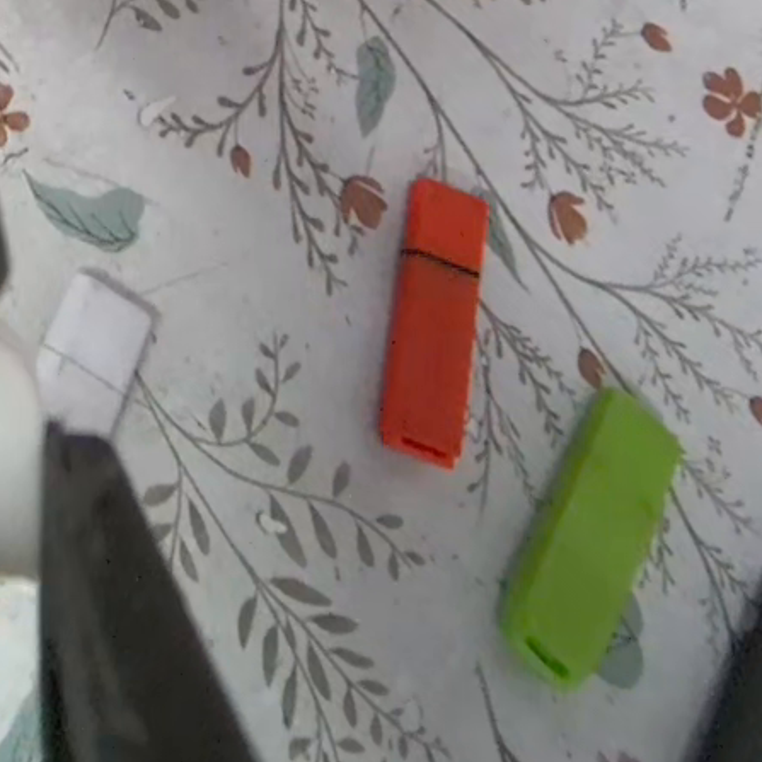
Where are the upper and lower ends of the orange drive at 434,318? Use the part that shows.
451,183 and 415,460
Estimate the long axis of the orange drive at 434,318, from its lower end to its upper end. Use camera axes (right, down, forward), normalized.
(0.22, -0.97, 0.13)
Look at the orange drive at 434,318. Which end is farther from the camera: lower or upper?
Upper
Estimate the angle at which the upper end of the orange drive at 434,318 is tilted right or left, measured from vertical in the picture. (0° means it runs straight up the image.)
Right by 7°
